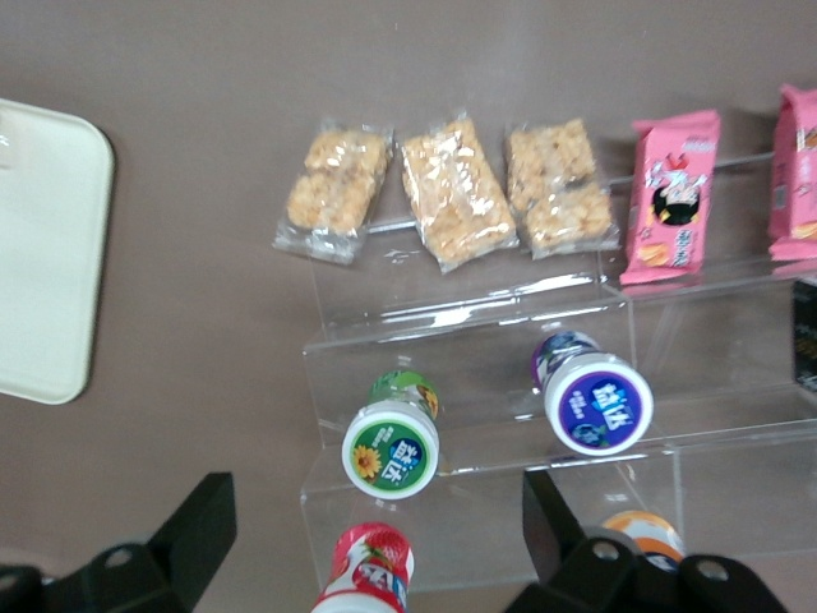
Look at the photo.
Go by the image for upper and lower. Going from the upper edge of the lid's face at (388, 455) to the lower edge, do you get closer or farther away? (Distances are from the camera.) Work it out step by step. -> Normal (right, down, forward): x=-0.07, y=0.17, z=-0.98
Result: Farther away
